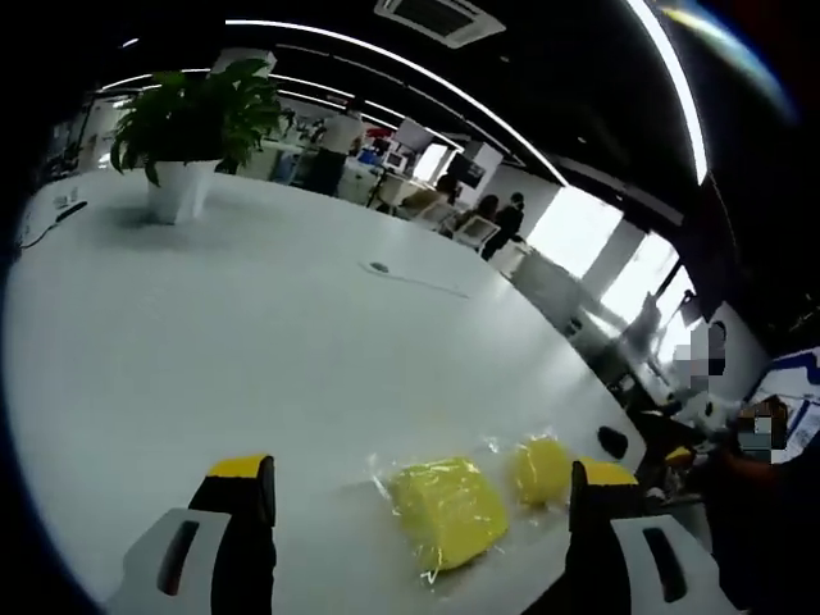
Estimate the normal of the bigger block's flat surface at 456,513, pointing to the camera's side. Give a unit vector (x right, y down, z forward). x=0.42, y=-0.75, z=-0.51
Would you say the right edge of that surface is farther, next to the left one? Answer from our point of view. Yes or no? yes
